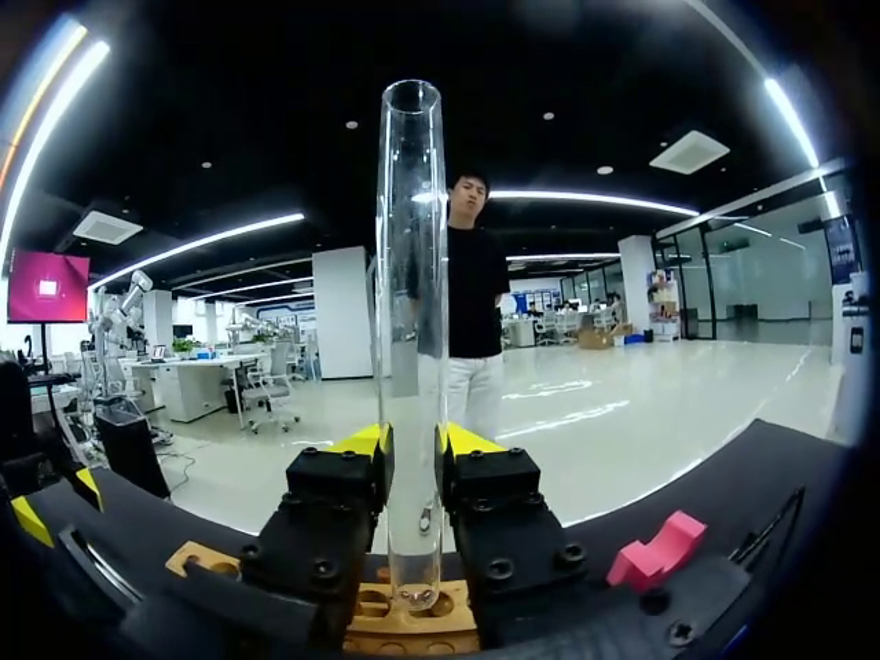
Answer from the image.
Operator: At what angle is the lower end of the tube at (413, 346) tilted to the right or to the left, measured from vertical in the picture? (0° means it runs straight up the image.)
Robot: to the right by 1°
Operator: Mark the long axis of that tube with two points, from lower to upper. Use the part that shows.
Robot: (420, 609) and (411, 80)
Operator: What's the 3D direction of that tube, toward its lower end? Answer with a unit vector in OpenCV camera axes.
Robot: (0.01, 1.00, 0.05)
